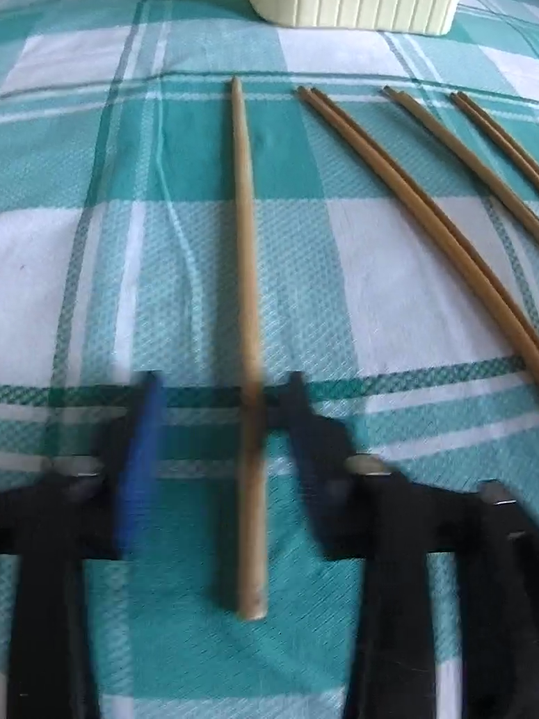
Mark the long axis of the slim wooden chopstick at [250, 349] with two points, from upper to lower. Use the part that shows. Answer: [237, 76] and [254, 619]
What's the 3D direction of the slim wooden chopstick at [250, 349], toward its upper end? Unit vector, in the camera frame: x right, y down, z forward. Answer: (-0.05, -0.93, 0.36)
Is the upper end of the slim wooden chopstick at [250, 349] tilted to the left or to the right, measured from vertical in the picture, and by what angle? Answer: left by 2 deg
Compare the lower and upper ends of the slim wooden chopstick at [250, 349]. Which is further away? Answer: upper
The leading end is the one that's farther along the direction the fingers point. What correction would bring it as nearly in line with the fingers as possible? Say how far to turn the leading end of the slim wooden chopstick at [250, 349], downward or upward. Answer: turn it down by 42 deg
